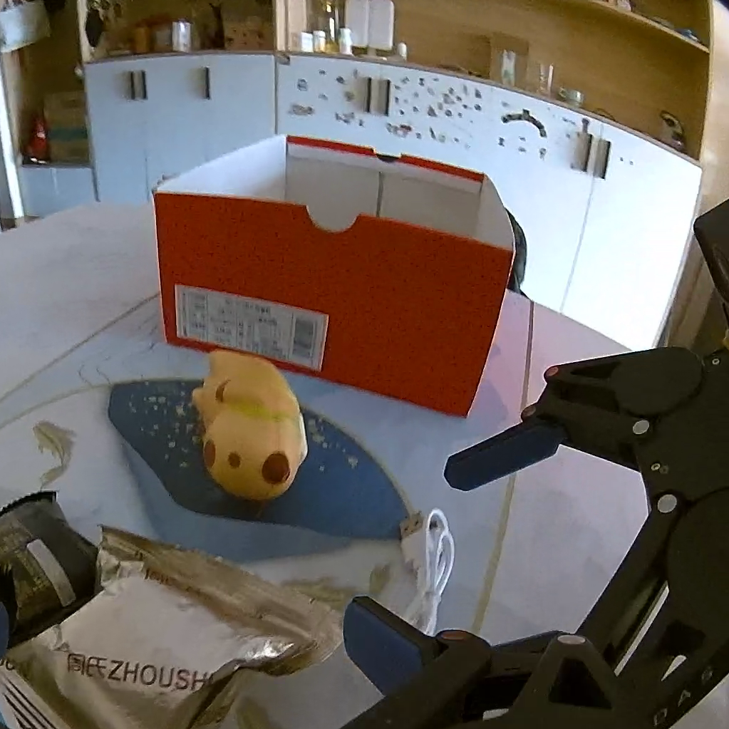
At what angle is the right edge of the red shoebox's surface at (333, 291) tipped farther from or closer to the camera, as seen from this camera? 13° closer to the camera
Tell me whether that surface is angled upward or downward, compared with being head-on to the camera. downward
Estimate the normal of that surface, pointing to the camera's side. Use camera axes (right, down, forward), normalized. [-0.17, 0.47, -0.86]
